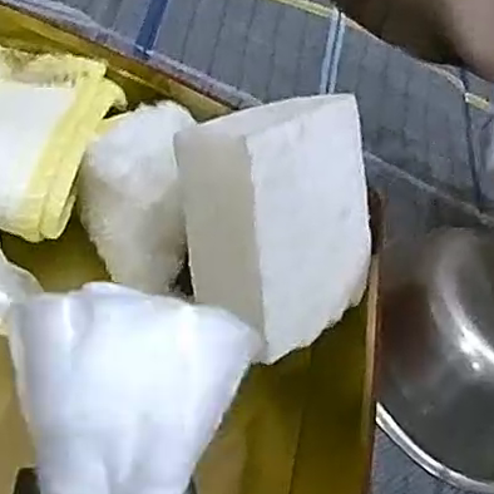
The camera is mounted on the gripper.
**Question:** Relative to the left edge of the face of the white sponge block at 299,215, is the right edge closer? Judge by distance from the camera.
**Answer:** No

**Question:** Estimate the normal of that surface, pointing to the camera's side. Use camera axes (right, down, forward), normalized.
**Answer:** (0.81, 0.07, -0.59)

